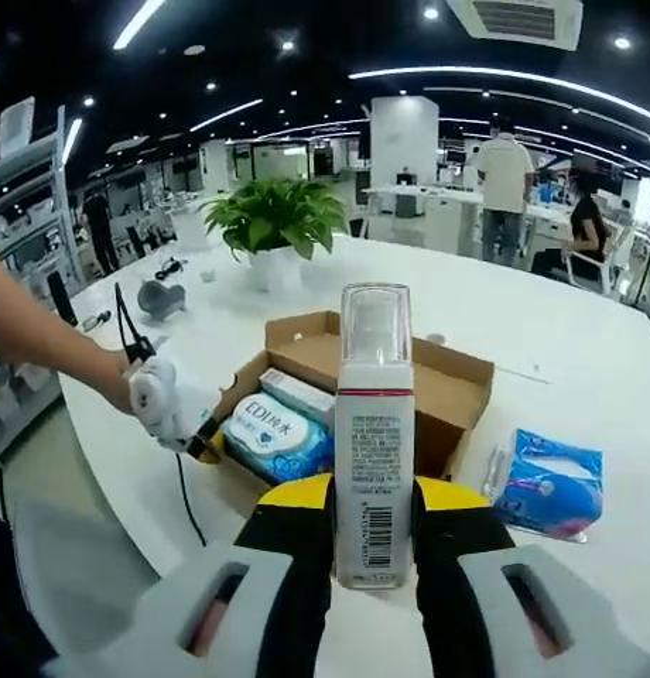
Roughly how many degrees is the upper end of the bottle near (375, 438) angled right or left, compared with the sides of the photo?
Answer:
right by 2°
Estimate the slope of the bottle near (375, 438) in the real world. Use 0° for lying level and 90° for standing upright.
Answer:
41°
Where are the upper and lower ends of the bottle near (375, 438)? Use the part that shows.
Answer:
(380, 284) and (368, 589)
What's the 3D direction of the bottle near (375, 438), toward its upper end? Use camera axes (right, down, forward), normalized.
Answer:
x=0.07, y=-0.97, z=0.24
